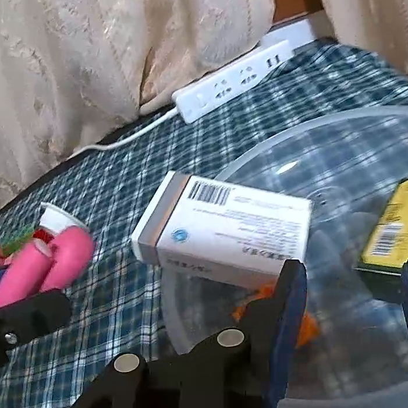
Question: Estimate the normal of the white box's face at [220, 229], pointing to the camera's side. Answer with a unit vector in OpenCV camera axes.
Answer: x=-0.01, y=-0.65, z=-0.76

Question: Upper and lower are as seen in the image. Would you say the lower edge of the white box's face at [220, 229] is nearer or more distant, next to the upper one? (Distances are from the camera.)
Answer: nearer

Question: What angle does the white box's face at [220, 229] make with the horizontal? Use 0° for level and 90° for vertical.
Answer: 31 deg

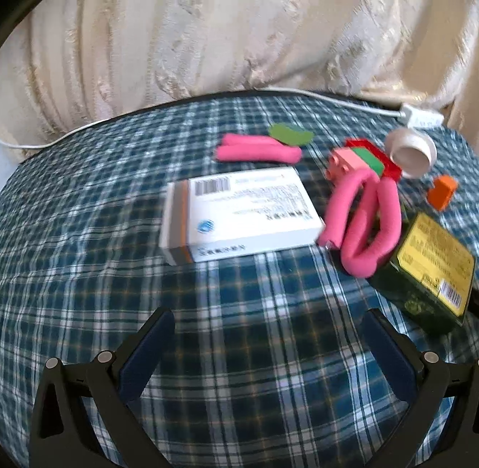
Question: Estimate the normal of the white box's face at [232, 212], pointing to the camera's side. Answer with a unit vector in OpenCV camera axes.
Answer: x=-0.05, y=-0.61, z=-0.79

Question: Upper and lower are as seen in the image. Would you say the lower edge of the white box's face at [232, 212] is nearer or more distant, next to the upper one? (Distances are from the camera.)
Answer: nearer

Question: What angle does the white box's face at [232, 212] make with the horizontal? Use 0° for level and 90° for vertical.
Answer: 1 deg

